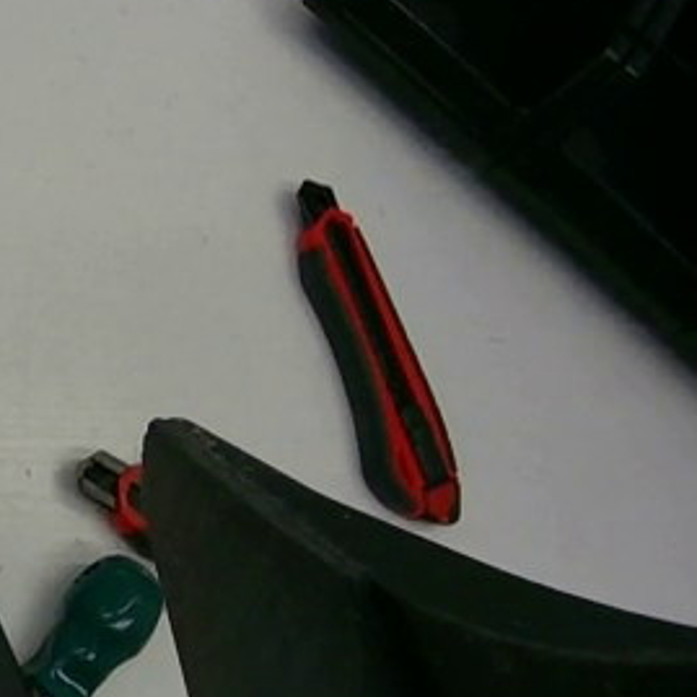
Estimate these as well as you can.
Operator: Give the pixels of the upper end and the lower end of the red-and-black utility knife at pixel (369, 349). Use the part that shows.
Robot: (306, 181) and (435, 525)
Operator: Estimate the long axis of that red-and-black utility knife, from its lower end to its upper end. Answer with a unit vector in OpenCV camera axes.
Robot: (-0.32, -0.95, 0.06)
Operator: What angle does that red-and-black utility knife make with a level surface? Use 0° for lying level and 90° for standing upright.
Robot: 1°.
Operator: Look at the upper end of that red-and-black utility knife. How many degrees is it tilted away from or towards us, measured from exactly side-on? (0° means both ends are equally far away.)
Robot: 3° away.
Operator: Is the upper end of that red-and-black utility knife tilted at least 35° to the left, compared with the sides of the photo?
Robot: No.
